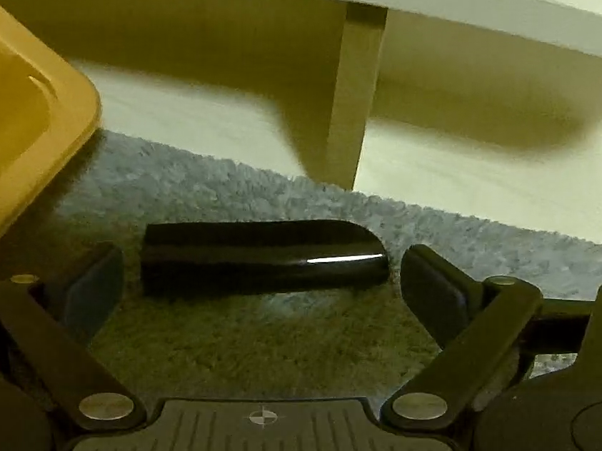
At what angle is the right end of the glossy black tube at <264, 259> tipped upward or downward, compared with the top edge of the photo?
upward by 2 deg
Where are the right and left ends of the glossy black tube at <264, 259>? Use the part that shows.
<389, 251> and <139, 261>
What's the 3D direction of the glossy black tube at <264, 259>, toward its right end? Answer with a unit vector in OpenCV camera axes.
(1.00, -0.04, 0.07)
